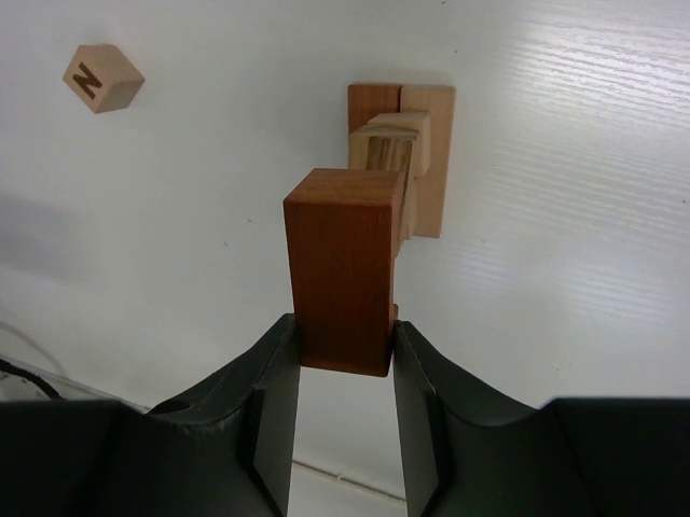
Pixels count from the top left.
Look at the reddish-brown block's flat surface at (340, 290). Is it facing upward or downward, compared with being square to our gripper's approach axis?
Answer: upward
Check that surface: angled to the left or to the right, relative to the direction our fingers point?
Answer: to the left
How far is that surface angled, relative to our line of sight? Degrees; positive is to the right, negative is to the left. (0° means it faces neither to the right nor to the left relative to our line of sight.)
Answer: -16
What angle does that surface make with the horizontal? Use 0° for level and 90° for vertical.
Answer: 5°
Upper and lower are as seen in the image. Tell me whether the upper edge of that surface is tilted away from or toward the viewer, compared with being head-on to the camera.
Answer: toward the viewer
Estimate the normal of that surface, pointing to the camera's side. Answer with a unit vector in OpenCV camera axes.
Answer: x=-0.22, y=0.48, z=-0.85
